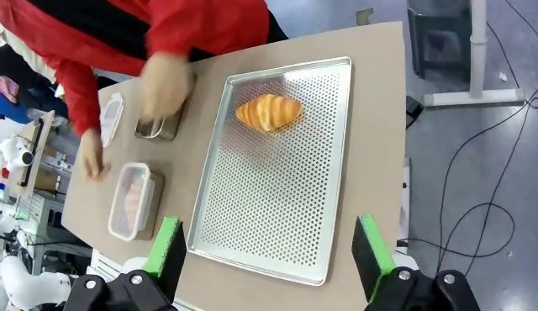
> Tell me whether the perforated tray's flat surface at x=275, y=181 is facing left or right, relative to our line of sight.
Left.
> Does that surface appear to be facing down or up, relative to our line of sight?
Up.
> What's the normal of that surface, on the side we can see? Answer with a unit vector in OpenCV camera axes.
x=-0.52, y=-0.31, z=-0.80
